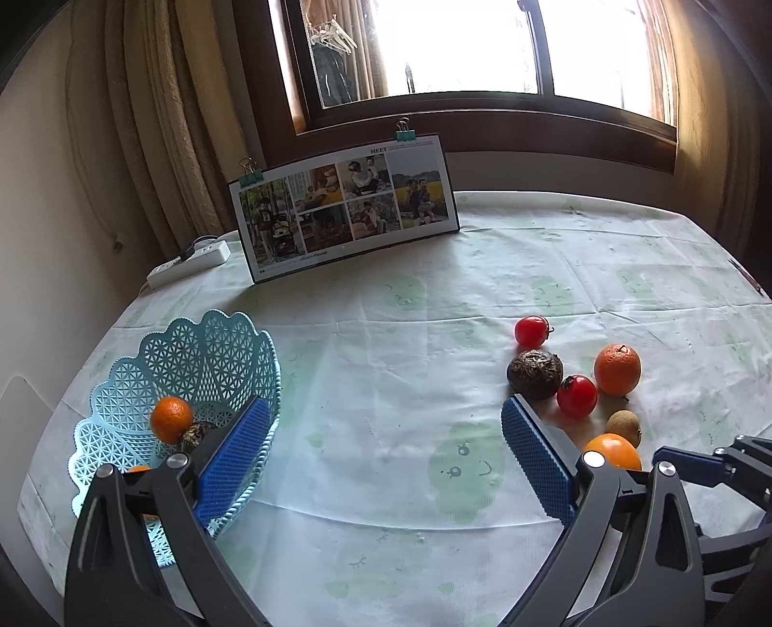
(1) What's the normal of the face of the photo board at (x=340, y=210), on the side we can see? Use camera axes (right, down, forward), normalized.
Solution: [0.18, 0.31, -0.94]
